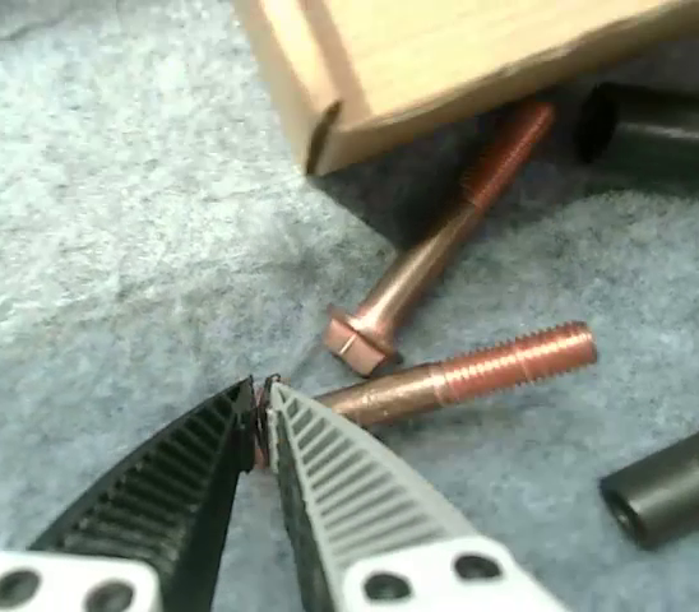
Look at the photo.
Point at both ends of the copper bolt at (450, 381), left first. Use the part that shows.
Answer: (322, 417) and (594, 341)
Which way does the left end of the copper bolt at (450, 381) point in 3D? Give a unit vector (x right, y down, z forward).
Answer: x=-0.94, y=0.31, z=0.14
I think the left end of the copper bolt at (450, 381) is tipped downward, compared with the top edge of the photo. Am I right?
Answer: Yep
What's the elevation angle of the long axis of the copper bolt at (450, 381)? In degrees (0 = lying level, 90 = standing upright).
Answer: 13°
